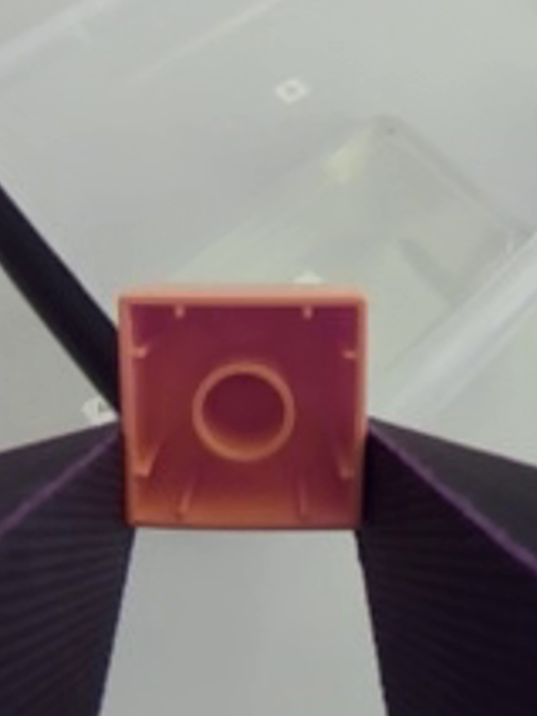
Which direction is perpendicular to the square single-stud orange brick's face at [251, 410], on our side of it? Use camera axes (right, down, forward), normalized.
[0.03, 0.08, -1.00]

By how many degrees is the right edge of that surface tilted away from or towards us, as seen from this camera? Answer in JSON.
{"direction": "away", "degrees": 1}

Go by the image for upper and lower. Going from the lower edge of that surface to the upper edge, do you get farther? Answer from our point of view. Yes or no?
no

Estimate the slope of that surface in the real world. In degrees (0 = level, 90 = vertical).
26°

